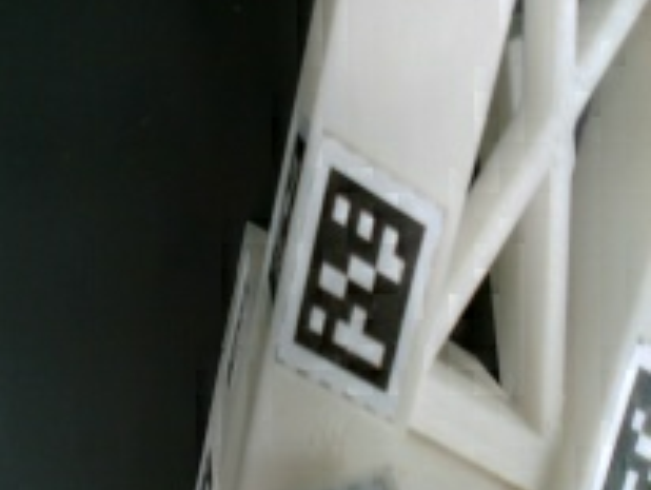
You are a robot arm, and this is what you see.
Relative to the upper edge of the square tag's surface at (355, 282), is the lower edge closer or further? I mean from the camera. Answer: Further.
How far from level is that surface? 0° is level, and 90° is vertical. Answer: 1 deg.
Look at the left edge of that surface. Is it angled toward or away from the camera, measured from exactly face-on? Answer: Toward.
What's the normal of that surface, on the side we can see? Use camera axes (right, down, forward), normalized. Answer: [0.17, 0.22, -0.96]
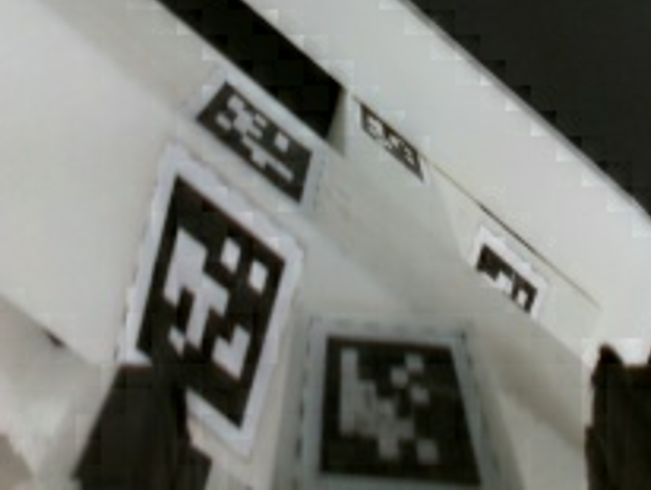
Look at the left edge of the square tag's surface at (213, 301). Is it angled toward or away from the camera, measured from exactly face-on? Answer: Away.
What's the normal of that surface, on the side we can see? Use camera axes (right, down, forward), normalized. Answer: [-0.07, 0.36, -0.93]
